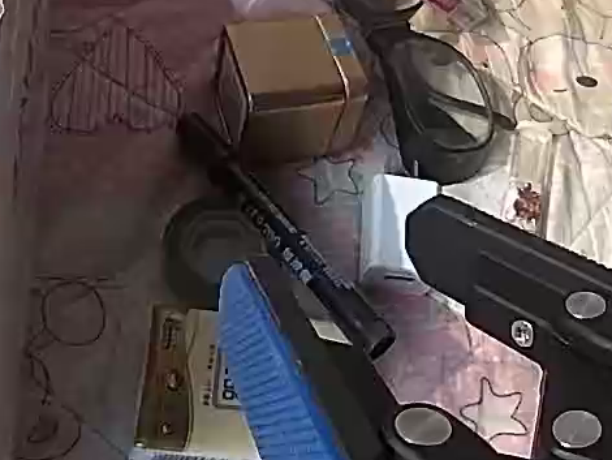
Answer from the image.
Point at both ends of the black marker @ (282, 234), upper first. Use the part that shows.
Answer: (179, 118) and (383, 351)
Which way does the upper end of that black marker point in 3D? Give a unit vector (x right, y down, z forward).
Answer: [-0.60, -0.65, 0.47]
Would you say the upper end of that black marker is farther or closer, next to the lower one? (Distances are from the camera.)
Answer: Farther
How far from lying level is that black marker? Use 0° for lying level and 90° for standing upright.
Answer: 13°
